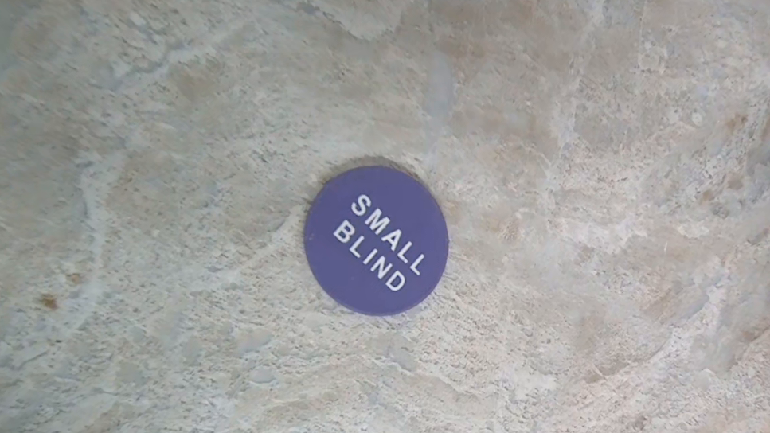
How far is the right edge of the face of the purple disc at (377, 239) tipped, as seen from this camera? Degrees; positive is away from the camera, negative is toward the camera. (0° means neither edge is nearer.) 7
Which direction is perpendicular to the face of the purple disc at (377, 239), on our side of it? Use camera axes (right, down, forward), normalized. x=0.13, y=-0.01, z=-0.99
